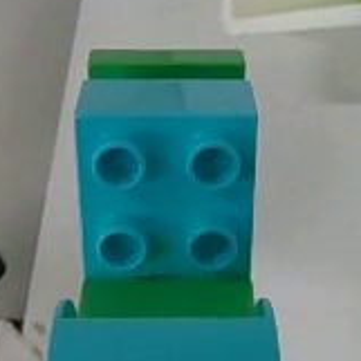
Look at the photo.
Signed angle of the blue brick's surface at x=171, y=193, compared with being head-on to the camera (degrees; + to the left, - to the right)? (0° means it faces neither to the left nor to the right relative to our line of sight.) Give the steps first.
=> Normal (right, down, forward): (0.04, 0.21, -0.98)
Result: -2
